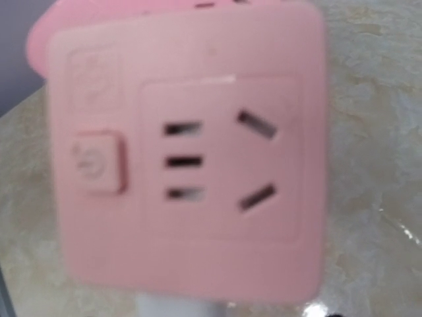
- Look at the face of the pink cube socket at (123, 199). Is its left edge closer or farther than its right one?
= farther
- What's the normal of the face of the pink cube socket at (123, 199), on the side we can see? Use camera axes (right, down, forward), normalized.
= x=-0.18, y=0.06, z=-0.98
